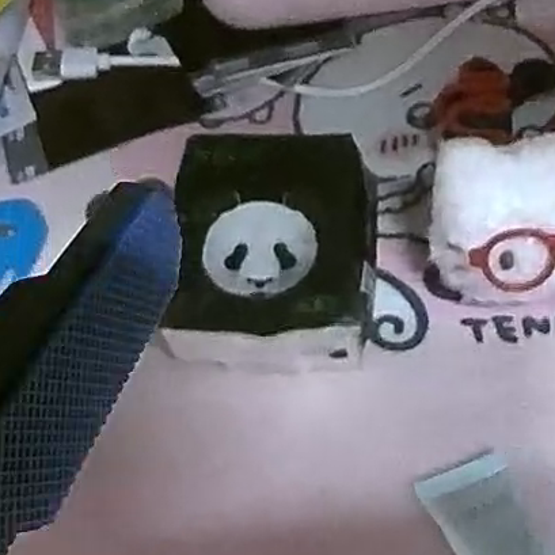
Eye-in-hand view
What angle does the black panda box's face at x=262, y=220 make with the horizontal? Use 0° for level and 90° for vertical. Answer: 2°
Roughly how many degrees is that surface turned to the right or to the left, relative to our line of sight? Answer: Left by 8°
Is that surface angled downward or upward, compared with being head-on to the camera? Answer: Up
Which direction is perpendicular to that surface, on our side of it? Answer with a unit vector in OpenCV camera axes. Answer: x=-0.10, y=-0.50, z=-0.86
